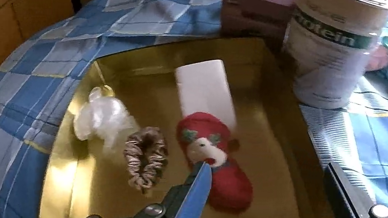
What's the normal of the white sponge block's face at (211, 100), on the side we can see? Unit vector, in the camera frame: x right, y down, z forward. (-0.08, -0.40, -0.91)
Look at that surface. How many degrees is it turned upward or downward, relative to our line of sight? upward by 26 degrees
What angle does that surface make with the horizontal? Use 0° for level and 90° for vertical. 19 degrees
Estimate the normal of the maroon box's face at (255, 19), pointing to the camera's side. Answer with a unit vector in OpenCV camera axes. (-0.43, 0.67, -0.61)
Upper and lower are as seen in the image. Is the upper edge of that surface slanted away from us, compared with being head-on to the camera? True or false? false
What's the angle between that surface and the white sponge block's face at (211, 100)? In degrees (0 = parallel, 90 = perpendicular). 71 degrees
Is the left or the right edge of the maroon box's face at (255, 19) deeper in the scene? the left edge
